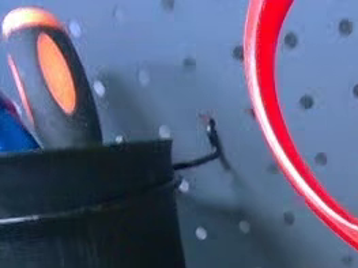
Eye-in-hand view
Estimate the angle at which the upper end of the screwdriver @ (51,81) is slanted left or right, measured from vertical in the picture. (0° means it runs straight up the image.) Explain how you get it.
Ends: upper (27,7); lower (72,148)
Result: left by 18 degrees
